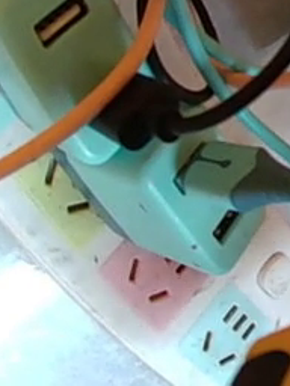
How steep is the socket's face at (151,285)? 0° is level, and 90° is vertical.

0°.

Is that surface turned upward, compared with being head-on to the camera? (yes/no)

No.

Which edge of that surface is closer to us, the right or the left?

The left edge.

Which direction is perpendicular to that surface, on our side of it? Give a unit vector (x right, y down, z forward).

x=0.49, y=0.29, z=-0.82

